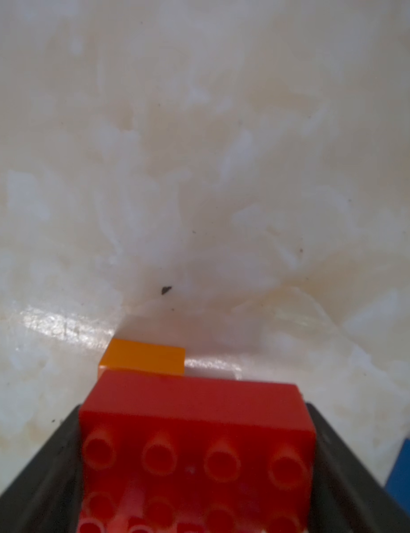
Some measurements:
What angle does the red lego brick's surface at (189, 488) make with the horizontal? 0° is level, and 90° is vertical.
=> 10 deg.
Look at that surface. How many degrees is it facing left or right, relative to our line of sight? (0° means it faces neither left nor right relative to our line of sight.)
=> 4 deg left.
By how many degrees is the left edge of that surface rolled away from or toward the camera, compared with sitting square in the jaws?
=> 3 deg away.
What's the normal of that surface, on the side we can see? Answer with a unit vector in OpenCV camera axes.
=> x=-0.01, y=0.06, z=-1.00
